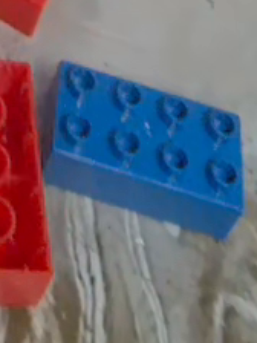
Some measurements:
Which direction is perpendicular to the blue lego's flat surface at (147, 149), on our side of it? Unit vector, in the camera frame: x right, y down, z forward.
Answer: (0.33, -0.46, -0.82)
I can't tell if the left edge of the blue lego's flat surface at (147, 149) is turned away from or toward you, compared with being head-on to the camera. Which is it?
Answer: toward
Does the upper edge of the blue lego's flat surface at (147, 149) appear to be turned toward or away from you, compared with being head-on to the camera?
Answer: away
